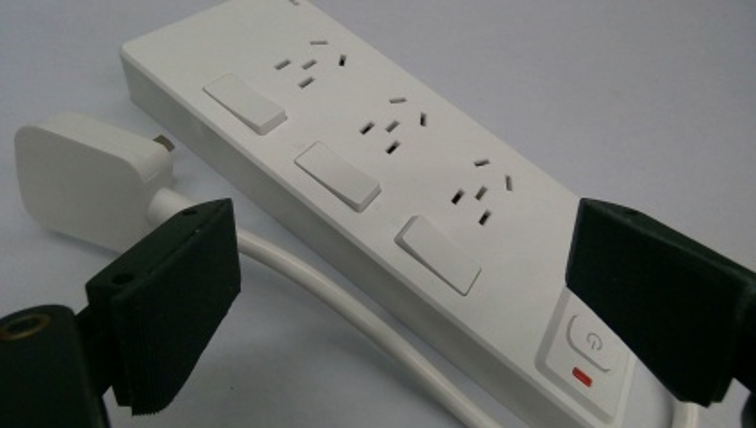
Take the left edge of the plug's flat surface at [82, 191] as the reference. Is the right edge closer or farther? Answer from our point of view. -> Closer
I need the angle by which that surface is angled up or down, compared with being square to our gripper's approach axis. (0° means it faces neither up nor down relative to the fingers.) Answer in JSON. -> {"direction": "down", "degrees": 13}
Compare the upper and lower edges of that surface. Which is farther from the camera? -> The lower edge
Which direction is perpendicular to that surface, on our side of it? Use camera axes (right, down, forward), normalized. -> [-0.09, 0.51, -0.86]
